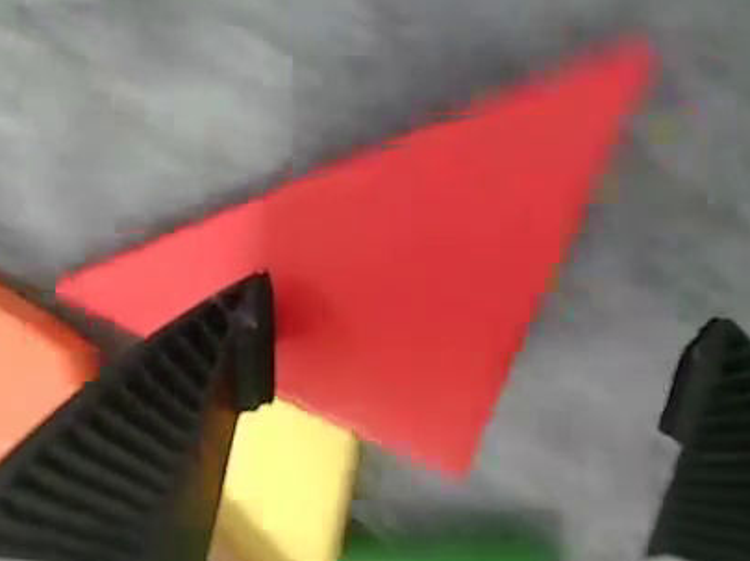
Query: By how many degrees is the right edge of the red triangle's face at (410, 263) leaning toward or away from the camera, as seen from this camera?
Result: 4 deg toward
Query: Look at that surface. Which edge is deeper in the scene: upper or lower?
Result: lower
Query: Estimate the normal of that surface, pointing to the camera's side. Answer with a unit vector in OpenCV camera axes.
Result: x=-0.11, y=0.37, z=-0.92
